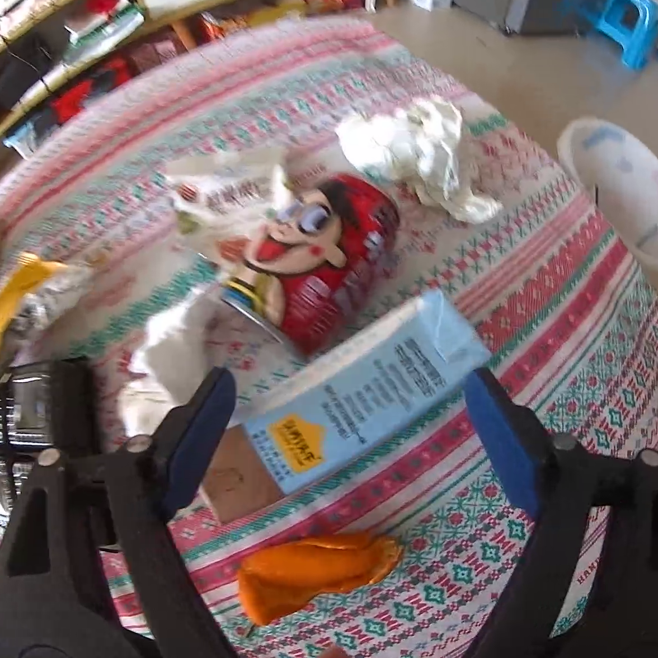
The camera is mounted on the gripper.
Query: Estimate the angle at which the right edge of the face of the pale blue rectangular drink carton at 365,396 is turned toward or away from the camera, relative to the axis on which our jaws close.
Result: away by 1°
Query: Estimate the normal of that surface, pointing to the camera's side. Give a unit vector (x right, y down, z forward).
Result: (-0.02, -0.31, -0.95)
